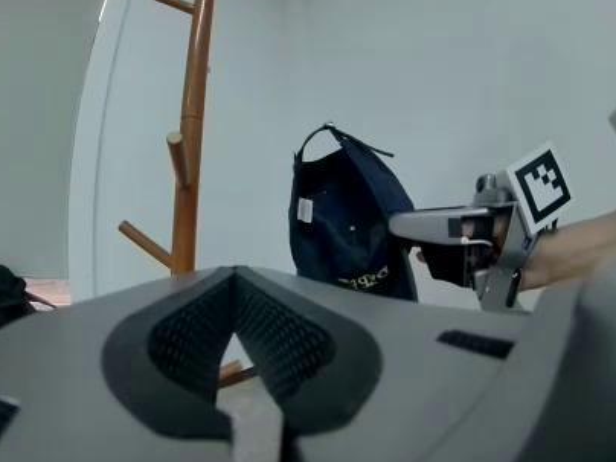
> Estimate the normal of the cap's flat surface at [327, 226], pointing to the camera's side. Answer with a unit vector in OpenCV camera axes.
[-0.25, 0.10, -0.96]
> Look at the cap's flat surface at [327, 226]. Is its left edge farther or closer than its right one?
farther
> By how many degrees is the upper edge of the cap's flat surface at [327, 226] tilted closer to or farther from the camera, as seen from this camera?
5 deg closer
